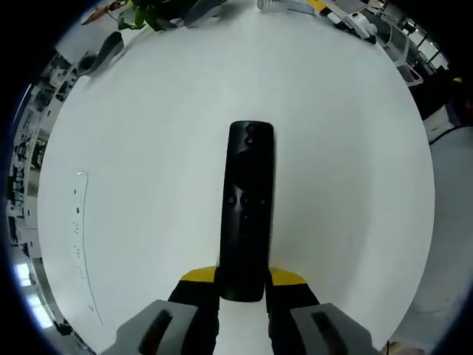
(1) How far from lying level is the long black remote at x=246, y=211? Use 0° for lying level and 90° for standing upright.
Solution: 1°
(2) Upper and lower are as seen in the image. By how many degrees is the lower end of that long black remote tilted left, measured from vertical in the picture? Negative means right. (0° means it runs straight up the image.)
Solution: 3
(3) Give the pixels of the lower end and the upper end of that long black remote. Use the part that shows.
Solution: x=241, y=301 and x=250, y=121
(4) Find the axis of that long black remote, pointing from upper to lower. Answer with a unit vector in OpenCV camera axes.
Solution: x=-0.06, y=0.98, z=-0.20
